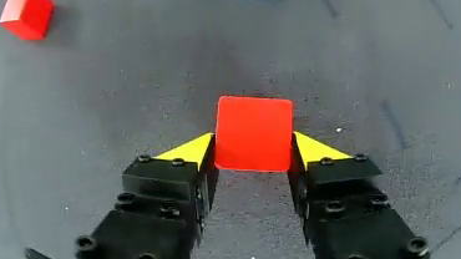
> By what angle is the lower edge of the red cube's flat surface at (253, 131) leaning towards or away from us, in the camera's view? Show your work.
Normal (right, down, forward): x=-0.10, y=-0.13, z=-0.99
Result: 7 degrees towards
